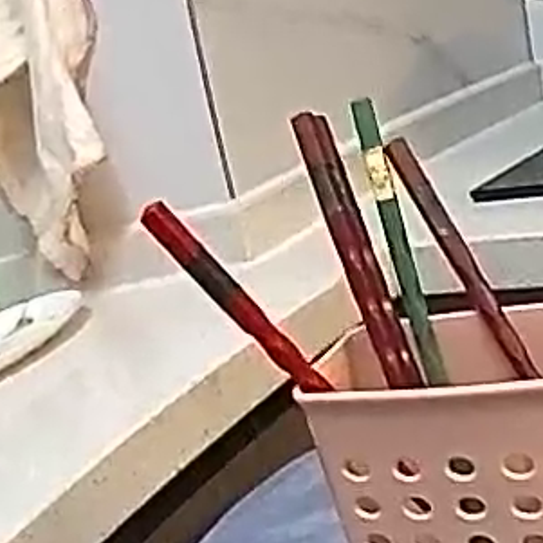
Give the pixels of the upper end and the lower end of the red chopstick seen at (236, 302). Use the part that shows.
(147, 207) and (327, 397)
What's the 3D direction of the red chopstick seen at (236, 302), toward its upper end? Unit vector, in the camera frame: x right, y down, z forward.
(-0.65, -0.70, -0.29)
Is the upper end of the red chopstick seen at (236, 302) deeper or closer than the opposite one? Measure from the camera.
closer
